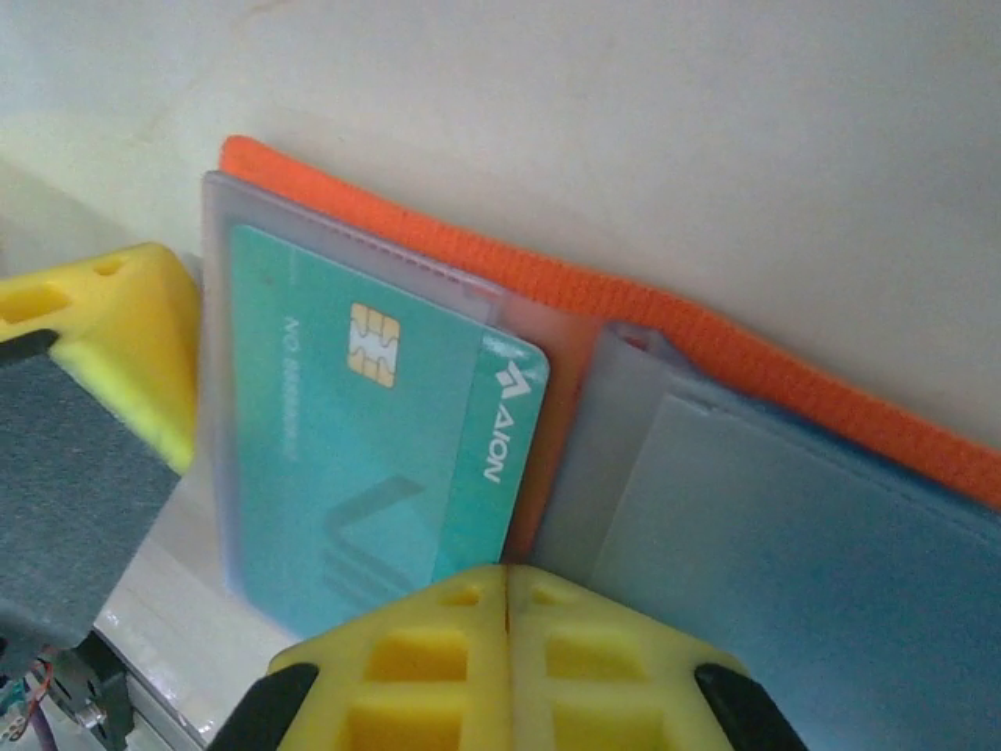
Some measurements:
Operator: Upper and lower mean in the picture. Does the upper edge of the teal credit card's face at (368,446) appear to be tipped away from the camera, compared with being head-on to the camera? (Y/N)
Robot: N
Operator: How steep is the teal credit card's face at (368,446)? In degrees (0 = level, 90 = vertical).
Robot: 3 deg.
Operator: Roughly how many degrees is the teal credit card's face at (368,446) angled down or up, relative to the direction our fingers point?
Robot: 2 deg up.
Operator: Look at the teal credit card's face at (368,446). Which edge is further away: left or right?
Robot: The left edge.
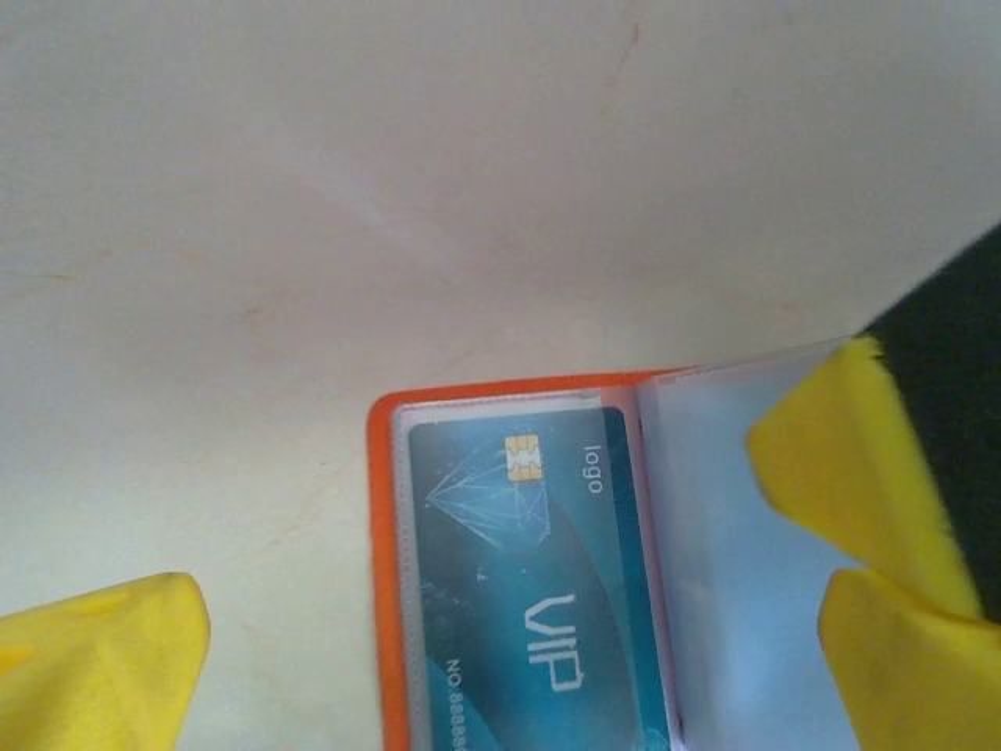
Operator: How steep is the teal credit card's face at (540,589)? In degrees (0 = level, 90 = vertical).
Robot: 2 deg.
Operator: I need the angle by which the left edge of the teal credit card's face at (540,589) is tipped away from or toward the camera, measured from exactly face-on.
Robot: 8 deg toward the camera.
